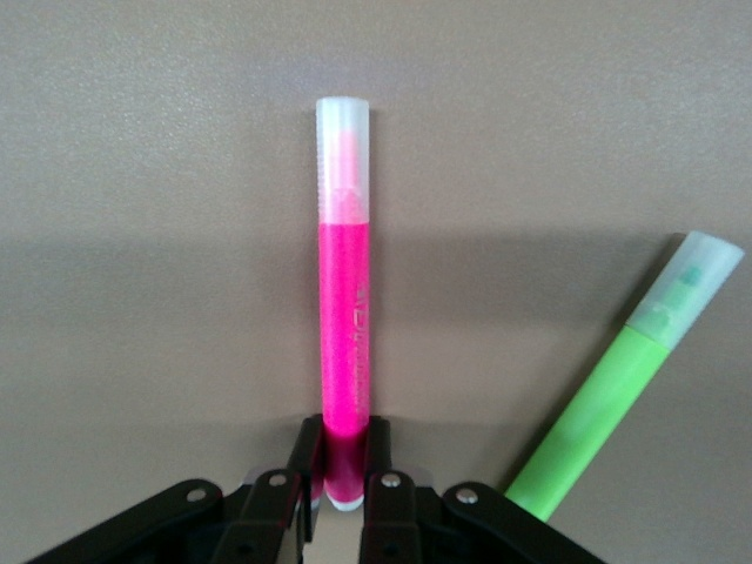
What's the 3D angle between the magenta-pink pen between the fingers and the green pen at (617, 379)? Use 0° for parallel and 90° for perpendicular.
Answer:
29°
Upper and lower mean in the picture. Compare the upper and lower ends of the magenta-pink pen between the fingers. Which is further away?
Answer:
Lower
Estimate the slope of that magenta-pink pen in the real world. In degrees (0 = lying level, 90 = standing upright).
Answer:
0°
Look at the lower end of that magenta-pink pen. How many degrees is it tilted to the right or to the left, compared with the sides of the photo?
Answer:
Right by 1°
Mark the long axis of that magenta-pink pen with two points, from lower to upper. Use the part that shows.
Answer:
(345, 510) and (341, 97)
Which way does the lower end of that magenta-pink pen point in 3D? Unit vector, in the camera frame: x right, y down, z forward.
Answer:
(0.00, 0.98, 0.19)
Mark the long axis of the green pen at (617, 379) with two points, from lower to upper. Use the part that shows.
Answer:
(521, 509) and (720, 239)
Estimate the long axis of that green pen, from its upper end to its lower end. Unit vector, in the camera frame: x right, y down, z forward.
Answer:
(-0.49, 0.85, 0.20)
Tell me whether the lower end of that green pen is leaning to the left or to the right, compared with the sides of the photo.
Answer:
Left
